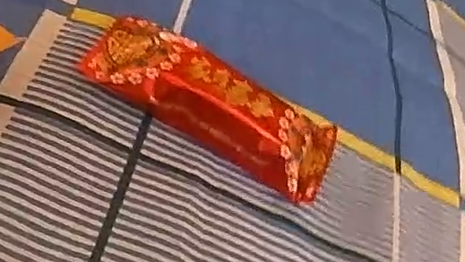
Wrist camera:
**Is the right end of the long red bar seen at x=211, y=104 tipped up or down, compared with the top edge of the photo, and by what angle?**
Down by 31°

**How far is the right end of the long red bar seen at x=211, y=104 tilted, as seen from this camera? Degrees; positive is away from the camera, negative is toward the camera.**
0

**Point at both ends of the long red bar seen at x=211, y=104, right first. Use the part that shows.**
x=326, y=180 and x=91, y=36

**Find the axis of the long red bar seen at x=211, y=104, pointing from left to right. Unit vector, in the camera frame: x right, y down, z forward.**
[0.85, 0.52, 0.05]

